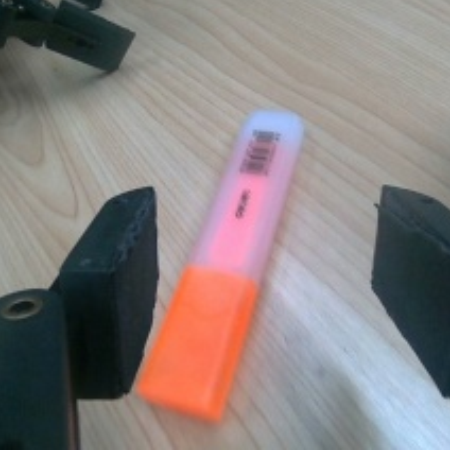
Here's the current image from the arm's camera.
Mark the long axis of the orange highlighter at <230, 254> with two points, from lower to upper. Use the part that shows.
<177, 411> and <280, 108>

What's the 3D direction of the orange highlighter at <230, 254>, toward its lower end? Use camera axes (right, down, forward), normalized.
(-0.29, 0.80, -0.52)

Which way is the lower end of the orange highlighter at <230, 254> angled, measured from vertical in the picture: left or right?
Left

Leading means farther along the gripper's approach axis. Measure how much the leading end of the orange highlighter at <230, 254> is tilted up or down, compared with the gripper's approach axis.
36° up

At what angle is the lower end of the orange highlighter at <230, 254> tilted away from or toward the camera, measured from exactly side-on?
32° toward

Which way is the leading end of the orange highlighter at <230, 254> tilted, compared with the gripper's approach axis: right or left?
Right

